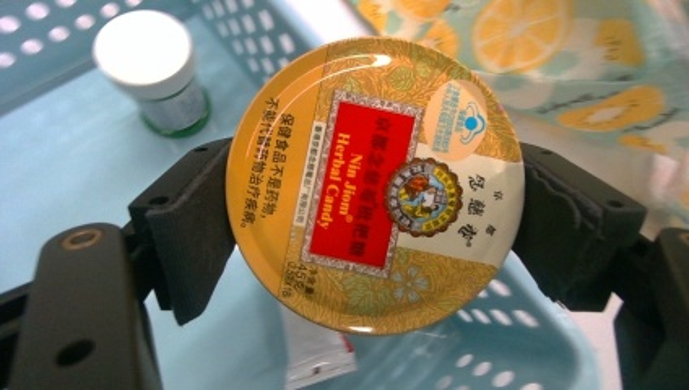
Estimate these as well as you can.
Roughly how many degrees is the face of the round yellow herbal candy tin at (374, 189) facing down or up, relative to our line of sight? 0 degrees
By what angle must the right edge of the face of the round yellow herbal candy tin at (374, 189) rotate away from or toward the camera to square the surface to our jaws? turn it toward the camera by 1 degree
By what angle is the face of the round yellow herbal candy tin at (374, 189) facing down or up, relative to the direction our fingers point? up by 17 degrees
